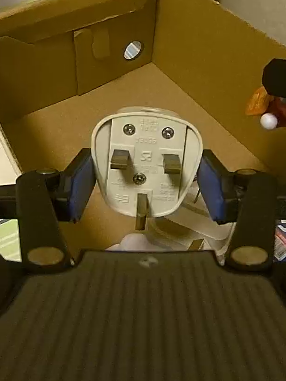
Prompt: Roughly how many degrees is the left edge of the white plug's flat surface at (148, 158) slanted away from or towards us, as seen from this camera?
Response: 1 degree towards us

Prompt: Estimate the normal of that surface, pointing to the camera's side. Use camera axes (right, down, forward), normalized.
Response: x=0.00, y=0.20, z=-0.98

